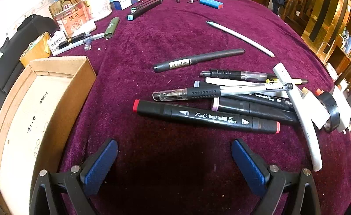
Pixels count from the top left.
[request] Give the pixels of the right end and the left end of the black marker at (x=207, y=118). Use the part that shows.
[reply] (x=280, y=128) and (x=133, y=105)
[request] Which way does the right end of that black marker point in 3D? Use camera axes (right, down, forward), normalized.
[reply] [0.98, 0.17, -0.10]
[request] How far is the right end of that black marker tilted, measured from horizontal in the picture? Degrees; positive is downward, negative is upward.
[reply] 9
